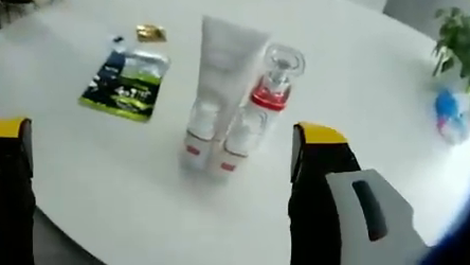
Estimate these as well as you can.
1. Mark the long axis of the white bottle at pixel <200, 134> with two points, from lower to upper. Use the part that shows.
<192, 168> and <207, 100>
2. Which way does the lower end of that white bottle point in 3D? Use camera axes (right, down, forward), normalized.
x=-0.21, y=0.66, z=0.72
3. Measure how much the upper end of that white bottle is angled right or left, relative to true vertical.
left by 4 degrees
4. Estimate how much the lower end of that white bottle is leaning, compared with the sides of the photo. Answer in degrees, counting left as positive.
12
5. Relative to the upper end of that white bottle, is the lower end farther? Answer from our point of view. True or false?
true
